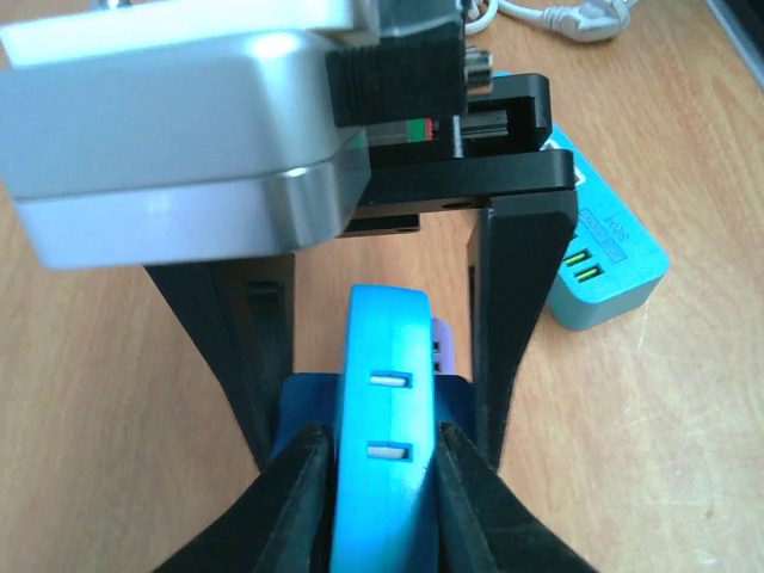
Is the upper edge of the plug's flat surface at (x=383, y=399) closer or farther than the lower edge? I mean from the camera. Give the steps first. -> Normal (right, down, forward): [0.03, -0.57, -0.82]
Result: farther
